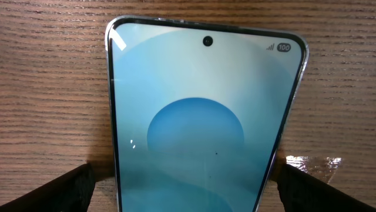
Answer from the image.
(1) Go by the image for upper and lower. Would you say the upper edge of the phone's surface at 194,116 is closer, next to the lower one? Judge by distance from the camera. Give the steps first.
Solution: Normal (right, down, forward): x=-0.01, y=0.38, z=-0.93
Result: yes
